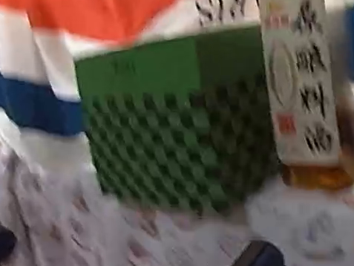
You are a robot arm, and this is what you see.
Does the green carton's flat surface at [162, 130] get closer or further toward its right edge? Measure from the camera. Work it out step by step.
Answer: Normal (right, down, forward): [-0.68, 0.30, -0.67]
Result: closer
